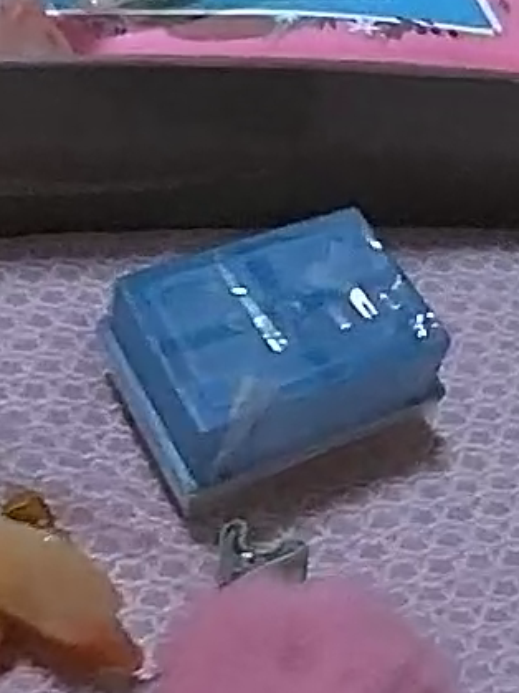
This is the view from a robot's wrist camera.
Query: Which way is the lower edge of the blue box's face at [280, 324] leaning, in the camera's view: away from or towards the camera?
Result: Towards the camera
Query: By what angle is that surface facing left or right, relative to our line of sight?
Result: Right by 12 degrees
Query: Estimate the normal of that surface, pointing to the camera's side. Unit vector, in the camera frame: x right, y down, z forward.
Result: x=0.15, y=-0.55, z=-0.82
